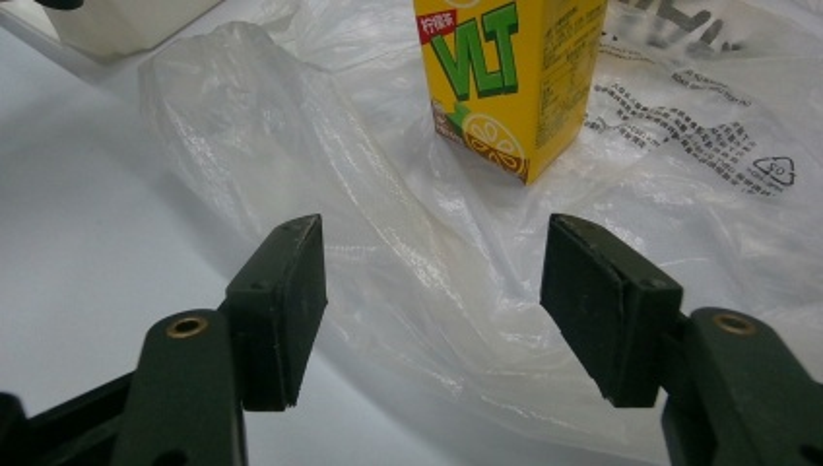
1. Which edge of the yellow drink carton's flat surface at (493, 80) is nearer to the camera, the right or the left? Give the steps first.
Normal (right, down, forward): (-0.71, 0.63, -0.30)
Result: Right
